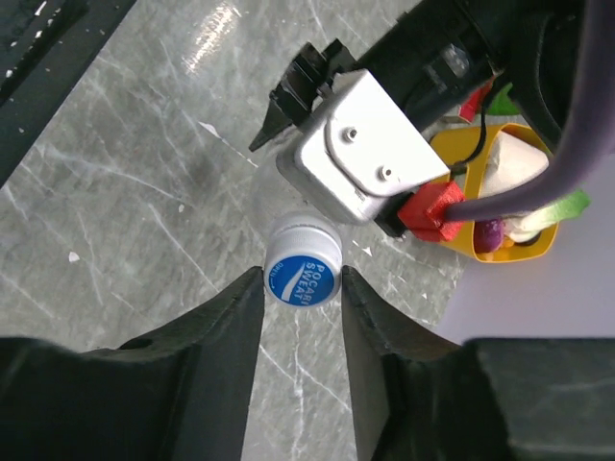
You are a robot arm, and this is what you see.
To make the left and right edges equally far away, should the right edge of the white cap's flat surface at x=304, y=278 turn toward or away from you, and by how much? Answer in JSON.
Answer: {"turn": "away", "degrees": 3}
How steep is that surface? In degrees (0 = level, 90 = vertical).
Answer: 39°.
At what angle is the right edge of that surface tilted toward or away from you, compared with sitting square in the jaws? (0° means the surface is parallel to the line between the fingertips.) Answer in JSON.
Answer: {"direction": "none", "degrees": 0}
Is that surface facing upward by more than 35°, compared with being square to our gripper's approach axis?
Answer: Nope.
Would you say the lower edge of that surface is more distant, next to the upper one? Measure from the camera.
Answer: Yep.
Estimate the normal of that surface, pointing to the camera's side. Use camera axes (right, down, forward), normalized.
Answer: [-0.03, 0.42, -0.91]
